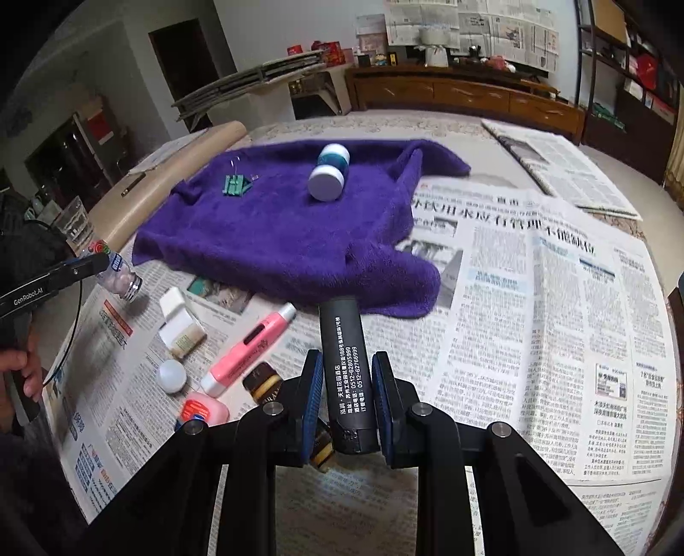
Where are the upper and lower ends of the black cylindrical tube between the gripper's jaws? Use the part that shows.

(x=335, y=297) and (x=359, y=455)

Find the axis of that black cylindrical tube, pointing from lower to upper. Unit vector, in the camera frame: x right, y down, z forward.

x=-0.13, y=-0.78, z=0.62

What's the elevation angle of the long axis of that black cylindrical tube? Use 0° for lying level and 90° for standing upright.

2 degrees

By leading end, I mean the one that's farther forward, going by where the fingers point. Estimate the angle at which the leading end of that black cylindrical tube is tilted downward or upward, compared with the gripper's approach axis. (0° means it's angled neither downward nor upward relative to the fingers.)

40 degrees upward

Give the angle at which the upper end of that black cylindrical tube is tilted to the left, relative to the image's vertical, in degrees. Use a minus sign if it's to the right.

9

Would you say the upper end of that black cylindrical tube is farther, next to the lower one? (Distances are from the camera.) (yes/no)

yes

